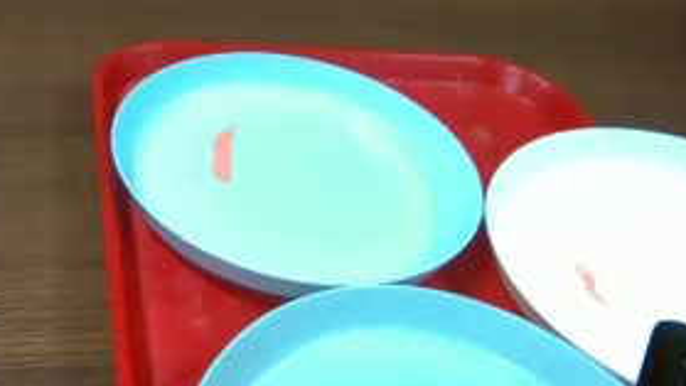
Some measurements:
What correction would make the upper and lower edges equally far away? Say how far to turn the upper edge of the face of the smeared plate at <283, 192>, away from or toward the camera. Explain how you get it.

Normal (right, down, forward): [0.24, -0.75, -0.62]
Result: turn it toward the camera by 50°

